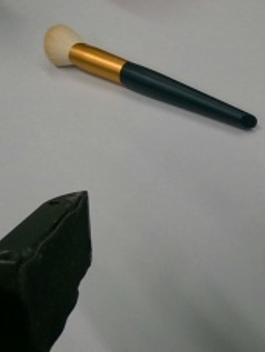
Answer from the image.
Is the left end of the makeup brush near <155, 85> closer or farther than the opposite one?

farther

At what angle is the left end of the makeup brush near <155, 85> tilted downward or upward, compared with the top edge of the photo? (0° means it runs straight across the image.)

22° up

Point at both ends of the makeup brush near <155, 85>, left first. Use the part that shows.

<43, 40> and <254, 125>

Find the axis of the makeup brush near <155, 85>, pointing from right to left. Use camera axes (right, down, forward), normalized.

(-0.79, -0.42, 0.44)

